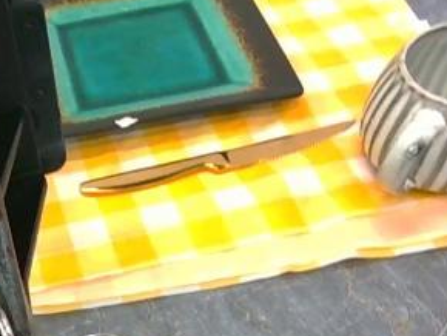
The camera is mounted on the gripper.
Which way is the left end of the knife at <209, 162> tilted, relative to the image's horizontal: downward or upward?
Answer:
down
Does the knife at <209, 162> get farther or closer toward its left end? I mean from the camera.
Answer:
closer
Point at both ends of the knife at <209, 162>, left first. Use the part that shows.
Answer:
<80, 192> and <354, 129>
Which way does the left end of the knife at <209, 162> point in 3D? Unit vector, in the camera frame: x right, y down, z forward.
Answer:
(-0.92, 0.18, -0.35)
